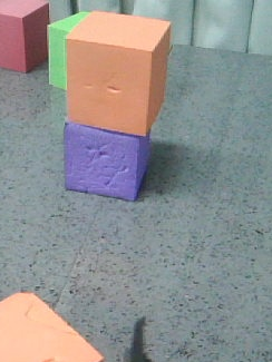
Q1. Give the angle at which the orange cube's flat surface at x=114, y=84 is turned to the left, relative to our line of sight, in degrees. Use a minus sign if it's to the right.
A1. 17

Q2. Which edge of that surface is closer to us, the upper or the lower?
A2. the upper edge

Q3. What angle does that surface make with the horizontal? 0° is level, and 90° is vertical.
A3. 90°

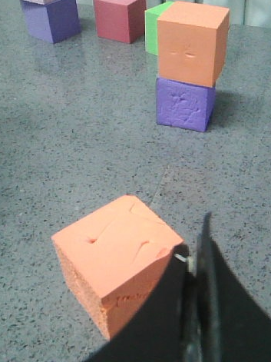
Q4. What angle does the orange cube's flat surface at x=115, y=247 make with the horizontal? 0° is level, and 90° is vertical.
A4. 1°

